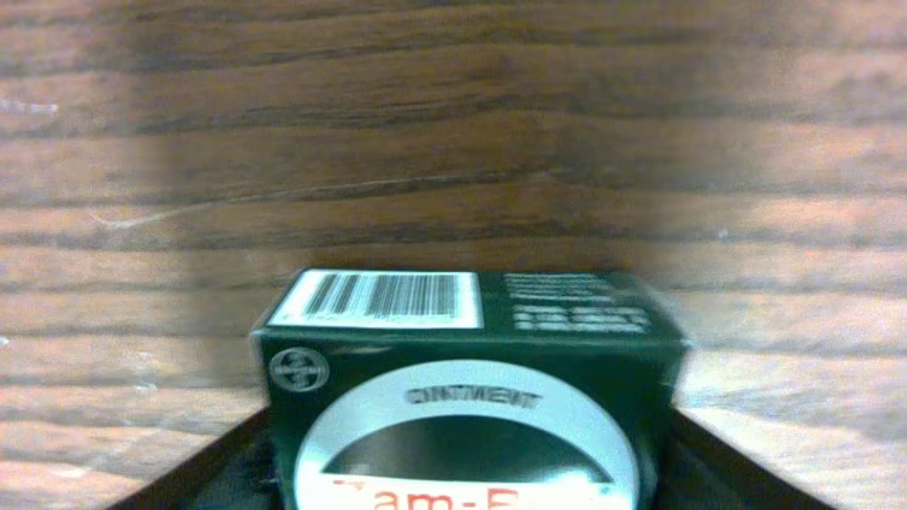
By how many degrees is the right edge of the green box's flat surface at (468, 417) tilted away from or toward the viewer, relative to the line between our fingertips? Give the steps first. Normal (right, down, forward): [0.01, 0.29, -0.96]
Line between the fingertips: [1.00, 0.01, -0.01]
Result: Away from the viewer by 1°
